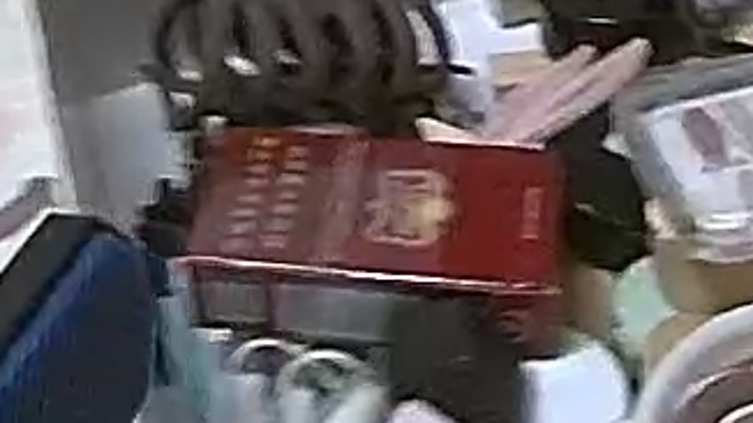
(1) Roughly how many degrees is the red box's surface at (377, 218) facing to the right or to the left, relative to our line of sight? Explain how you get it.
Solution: Normal (right, down, forward): x=-0.06, y=-0.69, z=-0.72
Result: left by 5°
